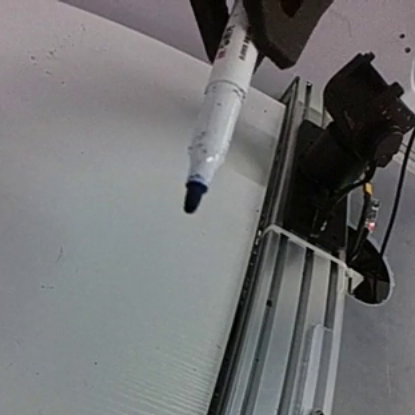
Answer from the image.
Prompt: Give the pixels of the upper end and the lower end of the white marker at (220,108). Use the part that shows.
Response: (250,3) and (191,213)

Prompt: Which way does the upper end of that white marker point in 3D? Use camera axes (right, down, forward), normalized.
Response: [0.23, -0.85, 0.48]

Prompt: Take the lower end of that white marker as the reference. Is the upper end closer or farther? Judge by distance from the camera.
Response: farther

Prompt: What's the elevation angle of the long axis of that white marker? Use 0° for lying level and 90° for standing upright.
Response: 16°

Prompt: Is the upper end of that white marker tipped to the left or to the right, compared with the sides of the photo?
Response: right

